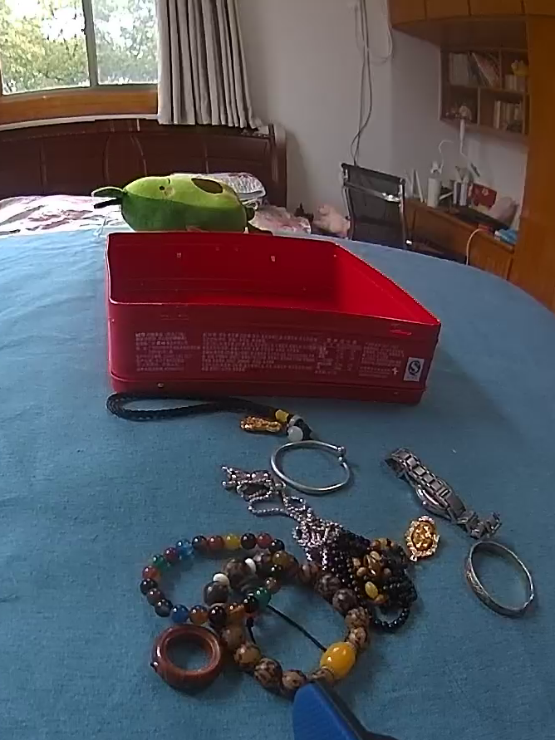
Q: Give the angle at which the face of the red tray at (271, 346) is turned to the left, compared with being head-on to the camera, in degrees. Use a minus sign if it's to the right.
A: -17
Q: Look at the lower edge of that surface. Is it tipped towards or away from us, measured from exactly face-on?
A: away
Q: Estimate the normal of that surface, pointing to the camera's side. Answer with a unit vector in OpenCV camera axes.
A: [0.27, 0.44, -0.86]
